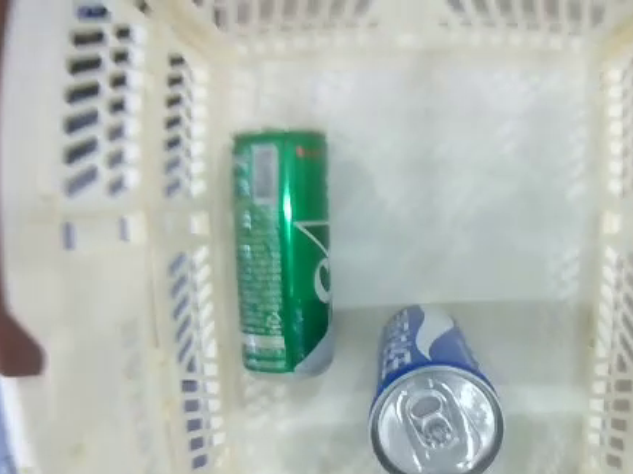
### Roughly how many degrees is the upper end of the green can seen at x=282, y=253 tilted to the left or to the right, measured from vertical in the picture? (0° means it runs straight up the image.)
left by 1°

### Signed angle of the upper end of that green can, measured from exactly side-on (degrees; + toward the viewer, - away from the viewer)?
5

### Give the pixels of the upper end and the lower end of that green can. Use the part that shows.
x=281, y=130 and x=288, y=375

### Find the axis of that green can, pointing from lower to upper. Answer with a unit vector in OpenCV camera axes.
x=-0.02, y=-1.00, z=-0.05

